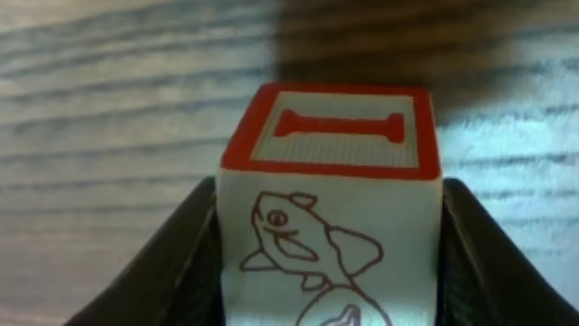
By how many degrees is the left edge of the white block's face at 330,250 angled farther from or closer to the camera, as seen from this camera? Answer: Farther from the camera by 5°
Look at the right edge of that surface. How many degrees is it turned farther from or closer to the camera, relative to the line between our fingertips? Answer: Closer to the camera by 4°
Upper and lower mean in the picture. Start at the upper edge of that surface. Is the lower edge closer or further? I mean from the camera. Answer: Further
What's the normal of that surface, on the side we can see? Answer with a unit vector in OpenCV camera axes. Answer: x=-0.14, y=0.43, z=-0.89
